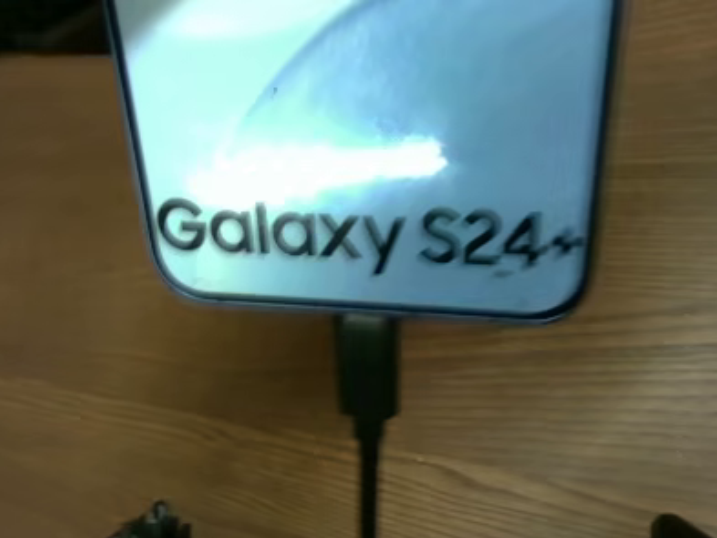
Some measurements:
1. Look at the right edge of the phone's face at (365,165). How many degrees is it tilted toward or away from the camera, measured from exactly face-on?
13 degrees toward.
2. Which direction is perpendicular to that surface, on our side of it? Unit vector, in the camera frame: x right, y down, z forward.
(-0.23, 0.29, -0.93)
